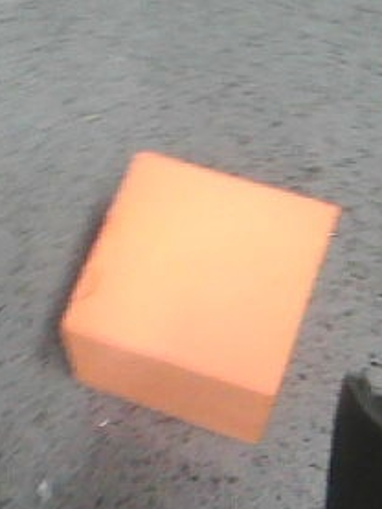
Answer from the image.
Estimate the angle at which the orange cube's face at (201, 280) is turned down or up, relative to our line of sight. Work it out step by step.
Normal (right, down, forward): x=0.00, y=-0.41, z=-0.91
Result: Up by 23°.
